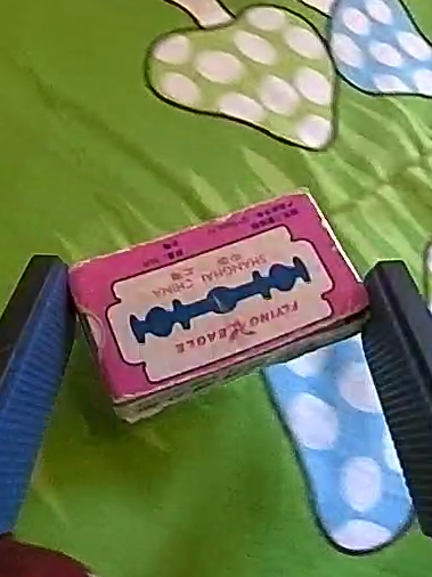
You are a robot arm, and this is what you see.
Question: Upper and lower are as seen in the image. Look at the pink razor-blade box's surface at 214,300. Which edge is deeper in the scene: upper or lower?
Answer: The upper edge

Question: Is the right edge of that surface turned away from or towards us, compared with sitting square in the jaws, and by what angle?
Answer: 2° away from us

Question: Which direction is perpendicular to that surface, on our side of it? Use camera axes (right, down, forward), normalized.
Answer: (0.04, -0.36, -0.93)

